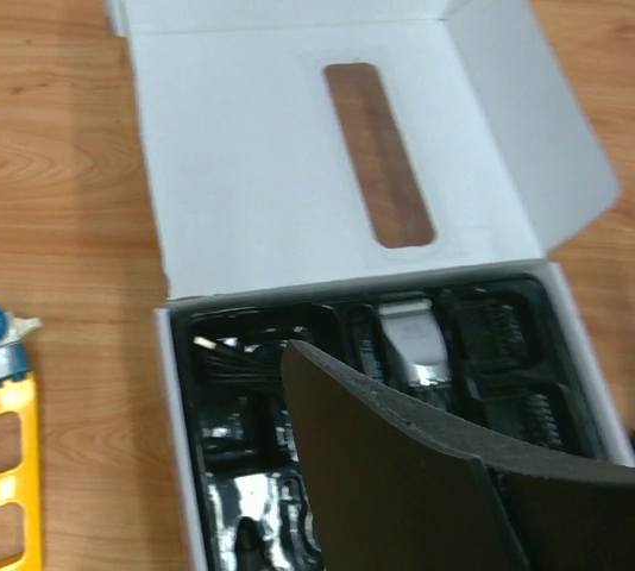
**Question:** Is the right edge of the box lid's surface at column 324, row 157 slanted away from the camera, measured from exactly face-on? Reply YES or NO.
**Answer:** YES

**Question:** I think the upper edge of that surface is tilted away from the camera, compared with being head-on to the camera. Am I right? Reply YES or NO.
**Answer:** YES

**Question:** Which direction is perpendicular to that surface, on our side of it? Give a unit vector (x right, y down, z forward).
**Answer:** x=0.37, y=-0.32, z=-0.87

